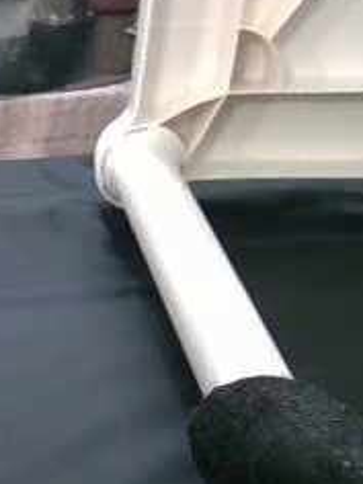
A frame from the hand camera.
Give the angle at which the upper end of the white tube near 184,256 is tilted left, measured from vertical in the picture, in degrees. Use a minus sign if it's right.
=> 24
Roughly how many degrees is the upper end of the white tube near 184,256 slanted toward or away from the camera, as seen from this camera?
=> away by 57°
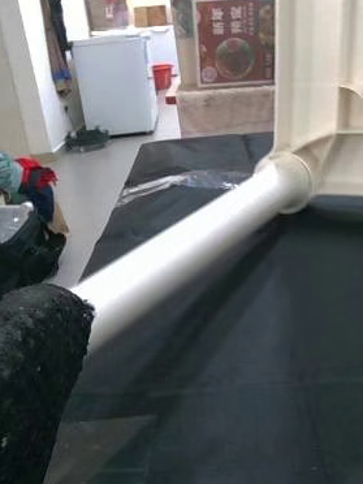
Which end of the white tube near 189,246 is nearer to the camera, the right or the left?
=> left
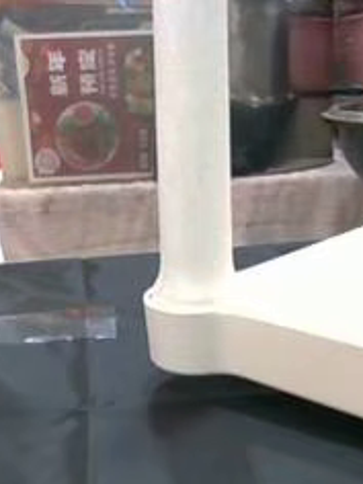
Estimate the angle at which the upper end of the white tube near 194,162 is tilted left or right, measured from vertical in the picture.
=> left by 1°
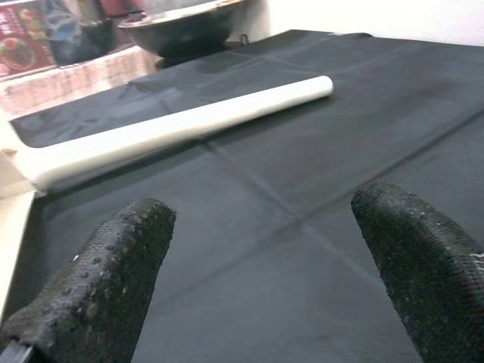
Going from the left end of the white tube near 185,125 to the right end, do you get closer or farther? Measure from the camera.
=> farther
